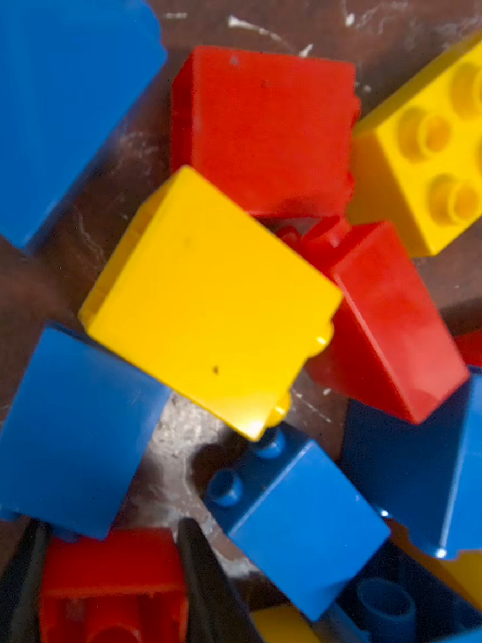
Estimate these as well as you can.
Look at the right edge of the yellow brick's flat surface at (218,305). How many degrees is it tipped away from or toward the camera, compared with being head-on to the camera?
Away by 23°.
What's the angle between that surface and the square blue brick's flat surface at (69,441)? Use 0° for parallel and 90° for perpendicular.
1°.
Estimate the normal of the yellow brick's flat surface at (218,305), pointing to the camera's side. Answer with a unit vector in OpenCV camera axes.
x=0.44, y=0.11, z=-0.89
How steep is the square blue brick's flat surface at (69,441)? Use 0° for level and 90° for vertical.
2°.
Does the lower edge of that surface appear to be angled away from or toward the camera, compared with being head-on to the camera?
Away.
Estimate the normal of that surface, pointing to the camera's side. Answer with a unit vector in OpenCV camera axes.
x=0.43, y=0.10, z=-0.89
